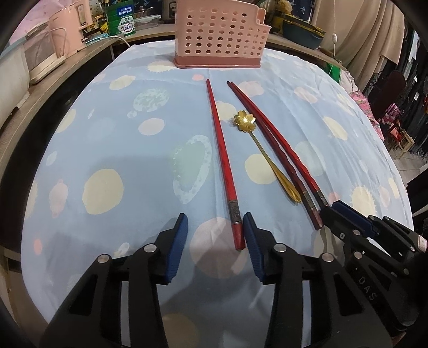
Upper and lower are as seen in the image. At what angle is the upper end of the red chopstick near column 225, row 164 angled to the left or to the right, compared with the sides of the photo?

to the left by 11 degrees

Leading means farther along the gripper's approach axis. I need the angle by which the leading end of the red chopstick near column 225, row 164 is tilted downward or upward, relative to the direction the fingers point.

upward by 45 degrees

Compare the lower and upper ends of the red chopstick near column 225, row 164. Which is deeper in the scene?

the upper end

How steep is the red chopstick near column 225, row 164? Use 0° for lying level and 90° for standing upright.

0 degrees

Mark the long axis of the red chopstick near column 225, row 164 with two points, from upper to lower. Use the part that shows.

column 207, row 78 and column 240, row 250

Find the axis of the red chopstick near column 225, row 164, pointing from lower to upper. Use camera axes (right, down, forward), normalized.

x=-0.13, y=-0.86, z=0.49

